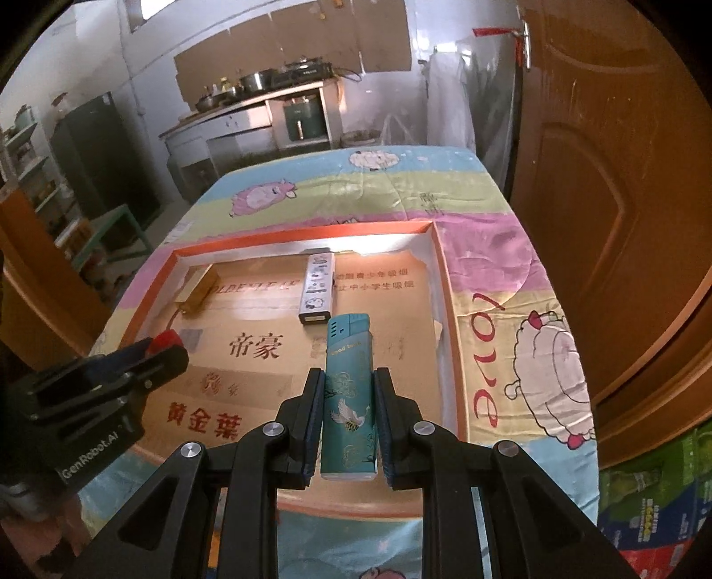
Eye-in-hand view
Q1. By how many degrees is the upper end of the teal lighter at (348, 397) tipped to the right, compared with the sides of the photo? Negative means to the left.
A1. 1

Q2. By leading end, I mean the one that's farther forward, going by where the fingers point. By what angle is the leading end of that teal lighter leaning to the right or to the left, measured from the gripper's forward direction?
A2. Right by 1°.

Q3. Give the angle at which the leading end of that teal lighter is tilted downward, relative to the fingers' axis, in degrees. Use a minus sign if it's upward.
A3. -31

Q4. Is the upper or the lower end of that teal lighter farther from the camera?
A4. Upper.

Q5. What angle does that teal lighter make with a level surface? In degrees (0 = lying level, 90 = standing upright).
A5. 5°.

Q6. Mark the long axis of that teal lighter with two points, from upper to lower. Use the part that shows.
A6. (350, 313) and (347, 480)

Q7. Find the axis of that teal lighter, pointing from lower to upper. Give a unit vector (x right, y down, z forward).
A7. x=0.00, y=-0.67, z=0.74

